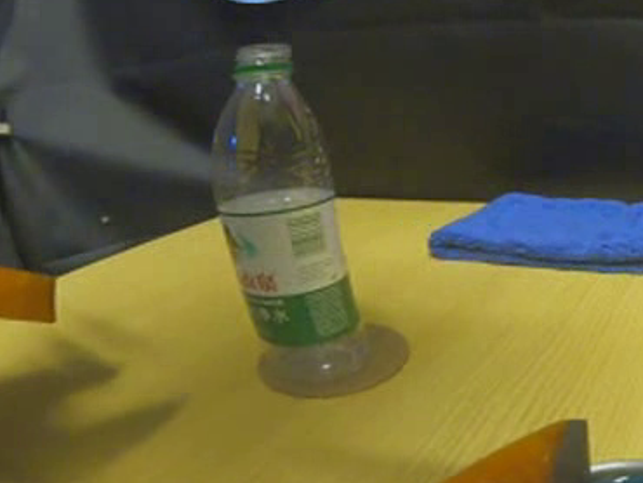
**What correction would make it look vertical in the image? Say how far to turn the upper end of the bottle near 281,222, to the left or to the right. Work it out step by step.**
Ends: upper 255,45; lower 336,395
Result: turn it to the right by 13 degrees

